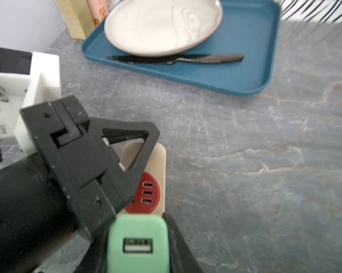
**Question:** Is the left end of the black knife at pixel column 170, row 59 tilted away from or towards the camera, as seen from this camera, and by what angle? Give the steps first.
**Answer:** Ends: left column 107, row 60; right column 243, row 58
Axis, right to left (right, down, forward): x=-1.00, y=-0.08, z=0.00
Result: 2 degrees away

